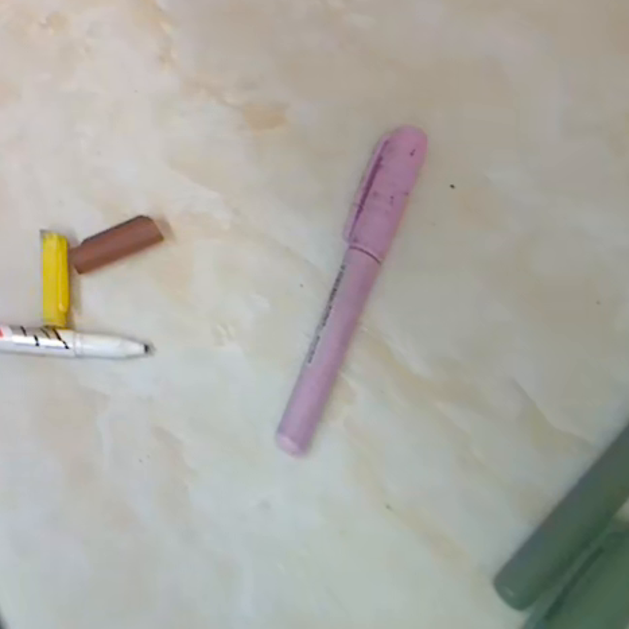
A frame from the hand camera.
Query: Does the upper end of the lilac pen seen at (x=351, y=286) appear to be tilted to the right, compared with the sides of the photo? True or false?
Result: true
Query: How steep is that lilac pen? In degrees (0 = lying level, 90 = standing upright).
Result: 2°
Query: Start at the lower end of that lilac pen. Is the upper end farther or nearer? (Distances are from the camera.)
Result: farther
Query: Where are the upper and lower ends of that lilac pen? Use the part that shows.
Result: (x=408, y=125) and (x=291, y=453)
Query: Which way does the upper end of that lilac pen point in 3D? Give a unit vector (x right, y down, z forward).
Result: x=0.40, y=-0.89, z=0.22
